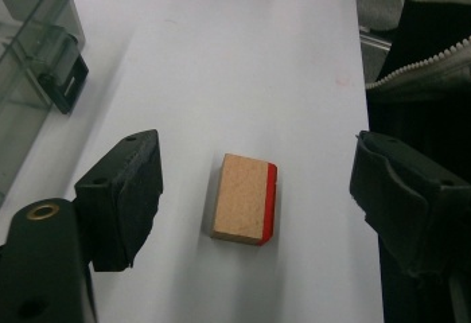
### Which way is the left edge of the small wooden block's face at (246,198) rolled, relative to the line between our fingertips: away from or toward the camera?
toward

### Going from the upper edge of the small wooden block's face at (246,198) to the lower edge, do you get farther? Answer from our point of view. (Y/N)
N

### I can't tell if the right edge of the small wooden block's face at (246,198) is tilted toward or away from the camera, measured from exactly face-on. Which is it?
away

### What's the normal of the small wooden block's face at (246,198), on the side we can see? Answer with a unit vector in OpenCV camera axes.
(0.17, -0.42, -0.89)

